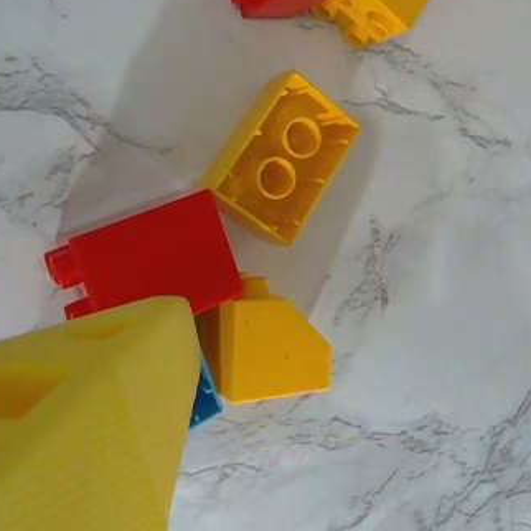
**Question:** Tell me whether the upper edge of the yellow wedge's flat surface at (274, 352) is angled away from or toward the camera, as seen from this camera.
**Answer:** toward the camera

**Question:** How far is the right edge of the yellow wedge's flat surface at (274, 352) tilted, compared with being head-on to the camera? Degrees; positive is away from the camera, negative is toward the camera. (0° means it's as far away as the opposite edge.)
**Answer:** 23

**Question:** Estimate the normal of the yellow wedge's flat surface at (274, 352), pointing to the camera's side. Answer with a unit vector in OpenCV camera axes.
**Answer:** [0.36, 0.08, -0.93]

